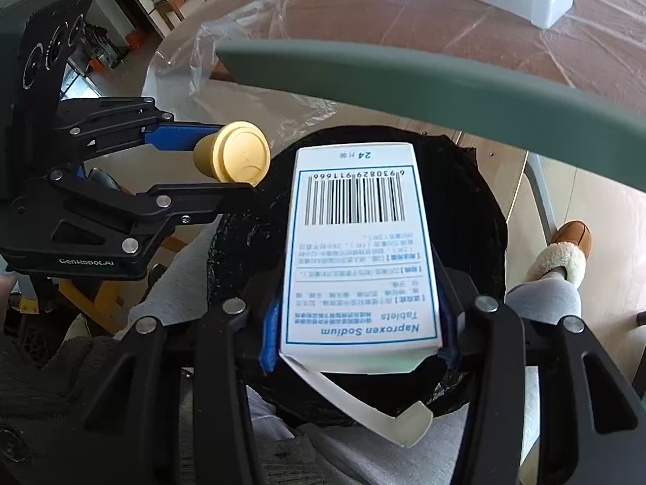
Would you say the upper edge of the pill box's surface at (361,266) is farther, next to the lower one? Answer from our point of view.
yes
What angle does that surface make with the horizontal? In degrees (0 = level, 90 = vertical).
11°
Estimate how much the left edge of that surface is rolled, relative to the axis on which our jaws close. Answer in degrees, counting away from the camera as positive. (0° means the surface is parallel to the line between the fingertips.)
4
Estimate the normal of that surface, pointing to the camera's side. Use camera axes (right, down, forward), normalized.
x=-0.18, y=-0.41, z=-0.90
